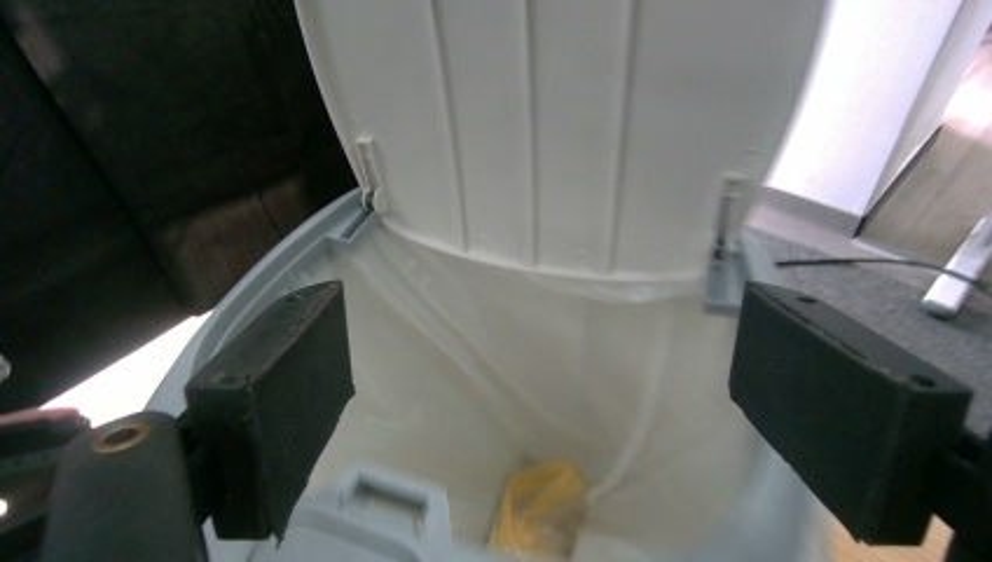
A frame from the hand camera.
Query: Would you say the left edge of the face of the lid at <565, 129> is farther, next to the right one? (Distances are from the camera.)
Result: Yes.
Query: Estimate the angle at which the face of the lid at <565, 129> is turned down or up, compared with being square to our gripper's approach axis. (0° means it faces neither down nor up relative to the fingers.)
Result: Down by 24°.
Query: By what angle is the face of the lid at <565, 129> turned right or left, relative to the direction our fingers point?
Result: Left by 21°.
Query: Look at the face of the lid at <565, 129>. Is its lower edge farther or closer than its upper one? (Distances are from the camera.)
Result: Farther.
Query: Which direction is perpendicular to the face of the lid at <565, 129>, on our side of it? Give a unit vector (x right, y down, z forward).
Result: x=-0.33, y=0.63, z=-0.70
